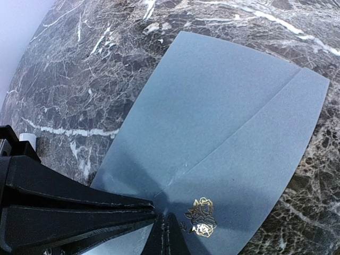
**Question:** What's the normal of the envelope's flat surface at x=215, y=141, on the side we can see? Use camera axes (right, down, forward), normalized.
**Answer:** [-0.43, -0.24, -0.87]

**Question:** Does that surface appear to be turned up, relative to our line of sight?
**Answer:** yes

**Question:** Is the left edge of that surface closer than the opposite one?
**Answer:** no

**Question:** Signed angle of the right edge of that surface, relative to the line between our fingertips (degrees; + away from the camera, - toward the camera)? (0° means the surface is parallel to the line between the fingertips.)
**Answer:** -27

